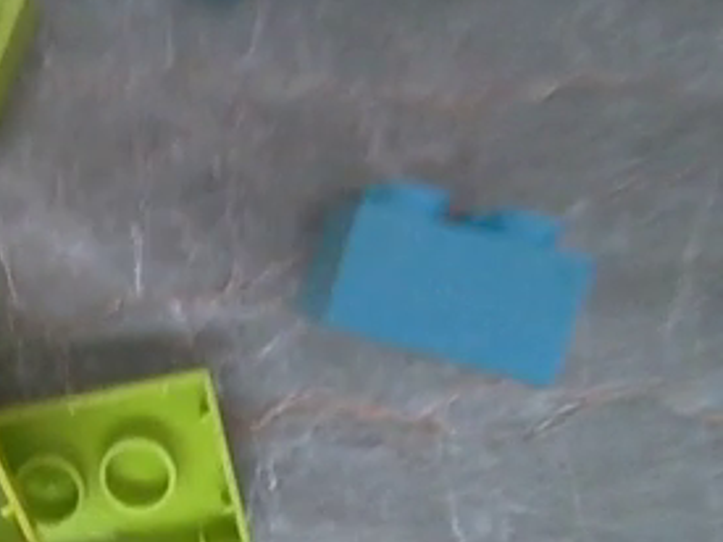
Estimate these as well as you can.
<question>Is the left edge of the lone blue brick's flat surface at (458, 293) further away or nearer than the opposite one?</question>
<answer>Nearer.</answer>
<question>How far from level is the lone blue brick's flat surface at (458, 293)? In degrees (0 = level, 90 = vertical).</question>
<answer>1 degree.</answer>
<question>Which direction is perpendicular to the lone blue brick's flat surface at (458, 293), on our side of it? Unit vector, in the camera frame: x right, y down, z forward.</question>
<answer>[0.18, 0.02, -0.98]</answer>
